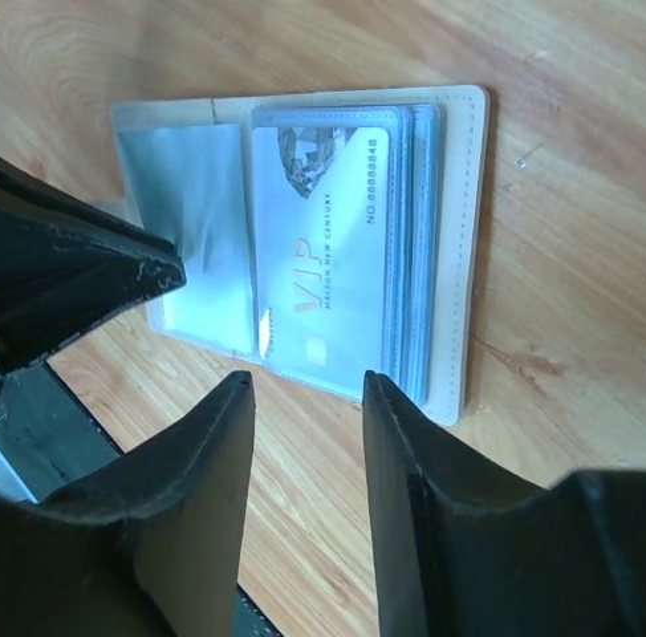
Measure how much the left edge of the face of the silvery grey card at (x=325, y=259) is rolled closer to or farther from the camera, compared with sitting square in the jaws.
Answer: Farther from the camera by 37 deg.
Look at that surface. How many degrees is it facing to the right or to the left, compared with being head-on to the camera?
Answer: To the left by 37 deg.
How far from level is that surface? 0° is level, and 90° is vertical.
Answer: 2 deg.
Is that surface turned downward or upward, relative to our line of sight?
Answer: Downward.
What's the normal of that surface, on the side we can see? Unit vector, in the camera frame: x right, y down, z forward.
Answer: x=-0.59, y=0.29, z=-0.75
